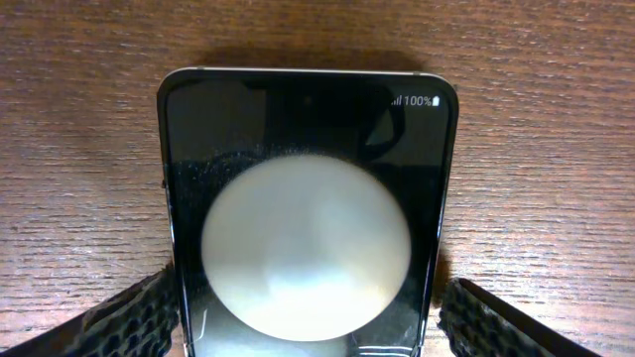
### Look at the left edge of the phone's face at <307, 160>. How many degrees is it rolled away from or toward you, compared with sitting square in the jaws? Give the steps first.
Normal (right, down, forward): x=0.01, y=0.13, z=-0.99
Line between the fingertips: x=1.00, y=0.01, z=0.00
Result: 1° toward

